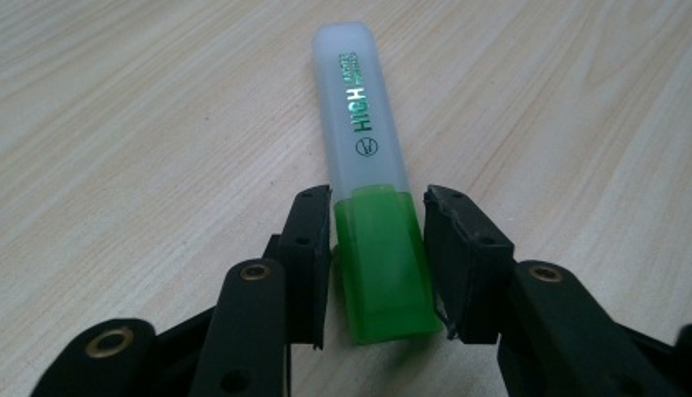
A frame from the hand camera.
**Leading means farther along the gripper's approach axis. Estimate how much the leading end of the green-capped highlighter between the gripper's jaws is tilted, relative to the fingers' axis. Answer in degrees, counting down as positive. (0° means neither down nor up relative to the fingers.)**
-47

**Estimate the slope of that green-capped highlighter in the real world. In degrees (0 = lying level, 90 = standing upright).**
3°

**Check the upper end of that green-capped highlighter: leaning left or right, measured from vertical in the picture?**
left

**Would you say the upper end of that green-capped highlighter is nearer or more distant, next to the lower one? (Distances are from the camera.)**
more distant

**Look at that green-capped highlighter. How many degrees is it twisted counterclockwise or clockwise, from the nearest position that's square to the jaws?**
10° counterclockwise

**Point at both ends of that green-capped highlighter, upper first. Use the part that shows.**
(339, 23) and (395, 339)

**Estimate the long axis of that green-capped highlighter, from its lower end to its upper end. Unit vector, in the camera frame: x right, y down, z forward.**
(-0.13, -0.89, 0.43)

